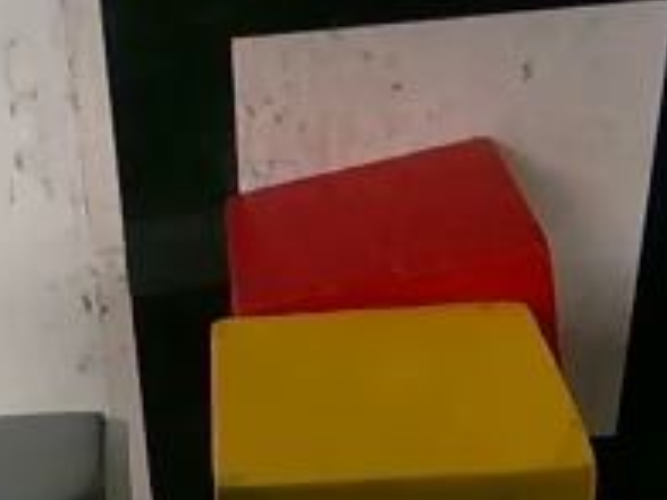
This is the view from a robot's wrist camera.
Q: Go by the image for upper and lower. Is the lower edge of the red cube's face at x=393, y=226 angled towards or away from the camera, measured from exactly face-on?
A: towards the camera
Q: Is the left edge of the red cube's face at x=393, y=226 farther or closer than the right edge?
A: farther
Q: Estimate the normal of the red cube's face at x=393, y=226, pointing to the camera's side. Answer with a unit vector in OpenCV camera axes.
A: x=-0.14, y=-0.92, z=-0.38
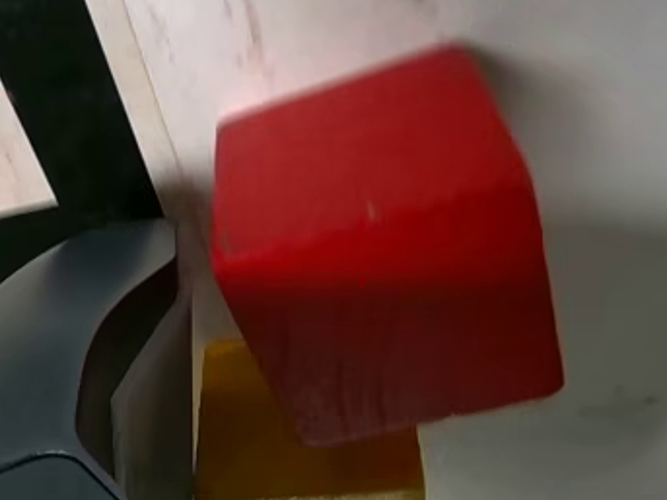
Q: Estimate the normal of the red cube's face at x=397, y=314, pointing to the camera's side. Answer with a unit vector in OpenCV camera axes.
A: x=0.10, y=0.52, z=-0.85
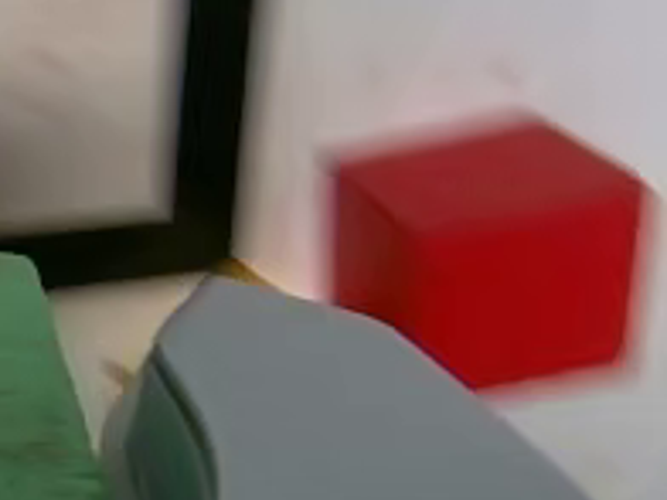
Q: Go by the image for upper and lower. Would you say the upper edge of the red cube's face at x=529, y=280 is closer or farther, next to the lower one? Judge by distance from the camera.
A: closer
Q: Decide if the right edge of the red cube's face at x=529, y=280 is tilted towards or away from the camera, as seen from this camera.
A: away from the camera
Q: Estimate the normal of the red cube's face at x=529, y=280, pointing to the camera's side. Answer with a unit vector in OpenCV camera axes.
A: x=0.45, y=0.41, z=-0.80
